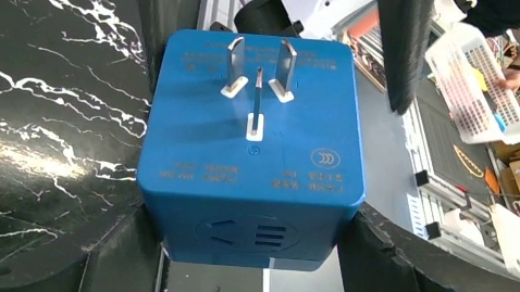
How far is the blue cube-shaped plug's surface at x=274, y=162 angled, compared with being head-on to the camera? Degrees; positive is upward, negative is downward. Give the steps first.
Normal (right, down, forward): [0.08, -0.48, -0.87]
Result: 27
